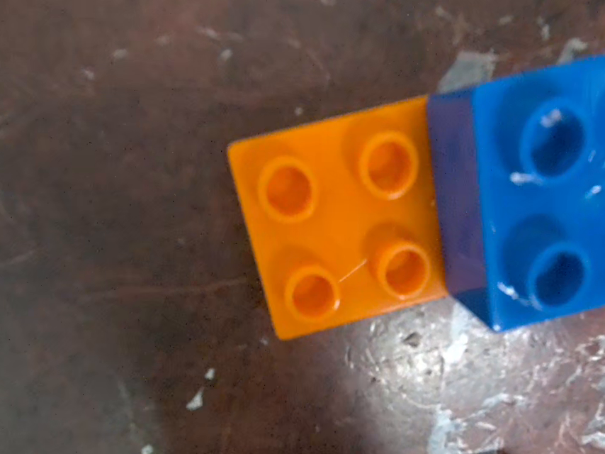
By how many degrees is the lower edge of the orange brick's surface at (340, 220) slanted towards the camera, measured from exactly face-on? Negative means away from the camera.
-9

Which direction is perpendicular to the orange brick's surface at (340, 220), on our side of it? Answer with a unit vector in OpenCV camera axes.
[0.06, 0.16, -0.98]

